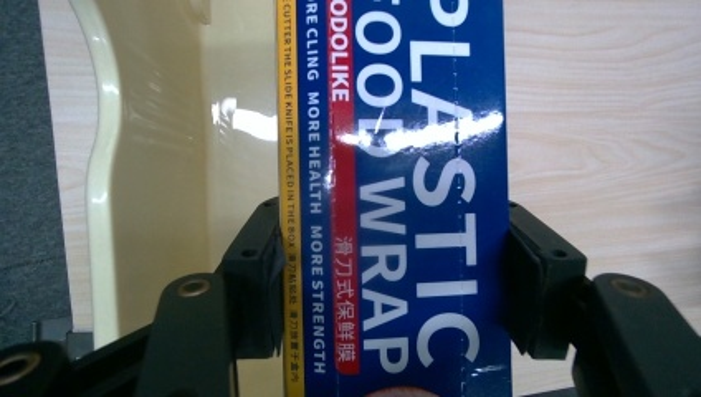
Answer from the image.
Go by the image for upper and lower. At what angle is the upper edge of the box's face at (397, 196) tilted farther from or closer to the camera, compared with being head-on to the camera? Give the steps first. Normal (right, down, forward): x=0.07, y=-0.02, z=-1.00
Result: 1° farther from the camera
